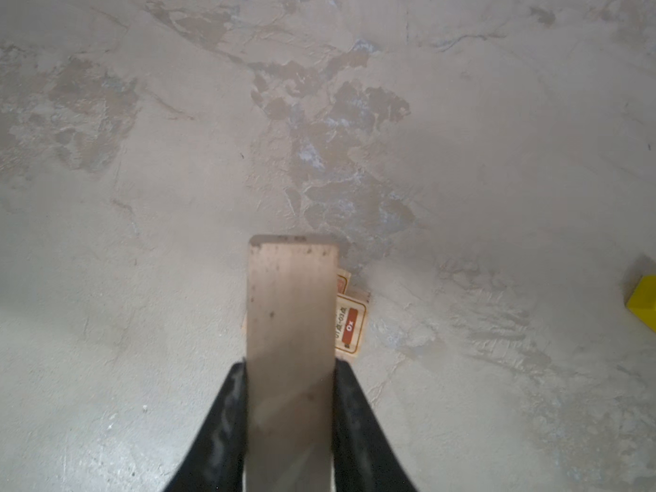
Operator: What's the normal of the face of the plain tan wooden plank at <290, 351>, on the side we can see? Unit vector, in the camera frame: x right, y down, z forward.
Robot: [0.13, 0.11, -0.99]
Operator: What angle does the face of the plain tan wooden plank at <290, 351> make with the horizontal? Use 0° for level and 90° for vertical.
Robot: 11°.
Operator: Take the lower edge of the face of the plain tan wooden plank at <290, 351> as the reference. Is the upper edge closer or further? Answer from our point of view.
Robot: Closer.
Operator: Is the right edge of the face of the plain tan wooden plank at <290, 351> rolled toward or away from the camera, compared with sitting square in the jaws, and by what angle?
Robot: 0°.
